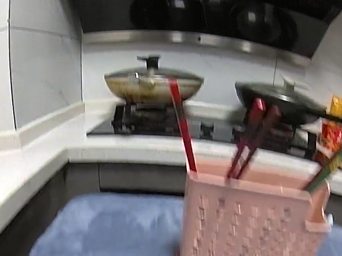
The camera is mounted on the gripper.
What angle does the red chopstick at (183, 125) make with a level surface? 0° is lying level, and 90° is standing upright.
73°
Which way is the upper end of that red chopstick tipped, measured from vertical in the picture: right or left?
left
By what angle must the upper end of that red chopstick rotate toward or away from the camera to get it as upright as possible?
turn it away from the camera by 5°
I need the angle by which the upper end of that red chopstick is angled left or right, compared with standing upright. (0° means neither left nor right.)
left by 16°
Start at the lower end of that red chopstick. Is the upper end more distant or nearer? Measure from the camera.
nearer
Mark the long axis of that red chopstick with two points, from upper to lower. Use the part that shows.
(171, 78) and (193, 172)
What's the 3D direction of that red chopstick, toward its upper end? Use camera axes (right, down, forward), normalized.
x=-0.22, y=-0.94, z=-0.27
